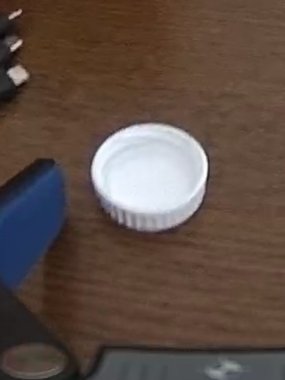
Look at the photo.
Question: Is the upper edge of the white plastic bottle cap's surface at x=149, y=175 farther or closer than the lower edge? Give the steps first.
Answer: Normal (right, down, forward): (-0.09, -0.57, -0.82)
Result: farther

